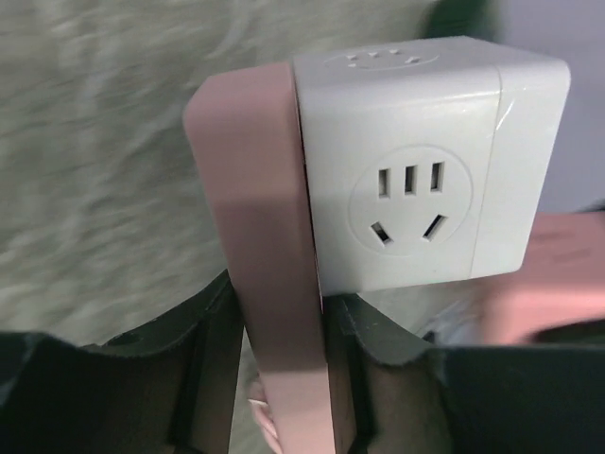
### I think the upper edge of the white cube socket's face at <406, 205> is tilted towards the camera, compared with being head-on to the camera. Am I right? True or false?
true

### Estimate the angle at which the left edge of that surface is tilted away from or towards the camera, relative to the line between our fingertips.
towards by 2 deg

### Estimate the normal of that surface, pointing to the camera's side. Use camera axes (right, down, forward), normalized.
[0.03, 0.50, -0.86]

